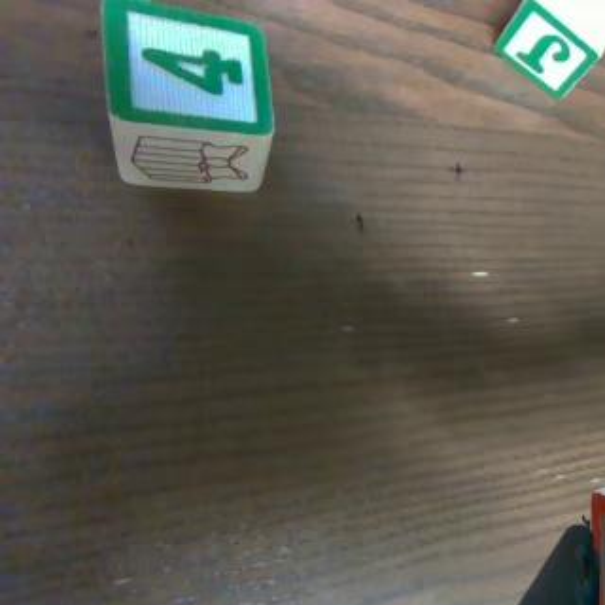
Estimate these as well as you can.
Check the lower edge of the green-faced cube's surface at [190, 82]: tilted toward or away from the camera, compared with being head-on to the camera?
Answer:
toward
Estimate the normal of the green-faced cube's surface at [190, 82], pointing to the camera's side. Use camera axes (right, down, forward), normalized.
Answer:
x=0.16, y=-0.23, z=-0.96
